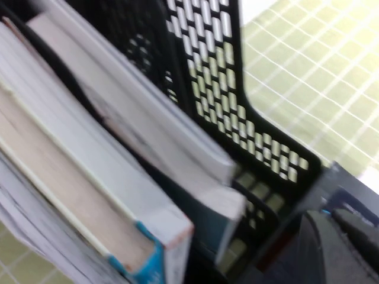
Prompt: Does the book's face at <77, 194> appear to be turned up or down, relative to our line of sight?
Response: Up.

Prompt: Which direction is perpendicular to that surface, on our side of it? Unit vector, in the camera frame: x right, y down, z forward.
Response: x=0.09, y=-0.57, z=-0.82

